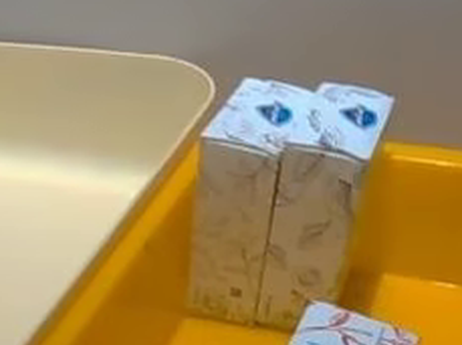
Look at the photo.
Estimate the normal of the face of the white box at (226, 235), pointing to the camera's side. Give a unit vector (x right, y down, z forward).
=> [-0.27, 0.49, -0.83]
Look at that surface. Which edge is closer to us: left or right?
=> The right edge
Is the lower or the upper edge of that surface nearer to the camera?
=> The upper edge
